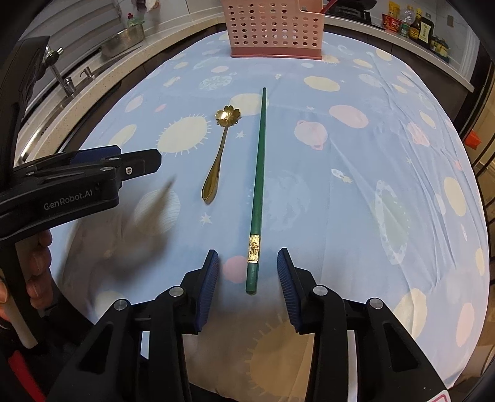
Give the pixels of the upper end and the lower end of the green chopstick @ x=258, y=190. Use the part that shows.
x=264, y=87 and x=250, y=294
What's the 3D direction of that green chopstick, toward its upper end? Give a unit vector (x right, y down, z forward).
(0.09, -0.88, 0.47)
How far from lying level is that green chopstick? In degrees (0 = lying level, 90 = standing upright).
1 deg
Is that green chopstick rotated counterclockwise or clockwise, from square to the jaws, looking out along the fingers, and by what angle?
CW by 6 deg
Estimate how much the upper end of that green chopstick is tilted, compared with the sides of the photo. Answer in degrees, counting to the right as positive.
4
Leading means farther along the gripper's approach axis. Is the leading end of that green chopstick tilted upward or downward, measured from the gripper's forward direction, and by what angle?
Up by 49 deg
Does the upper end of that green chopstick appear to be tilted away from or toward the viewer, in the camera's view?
Away
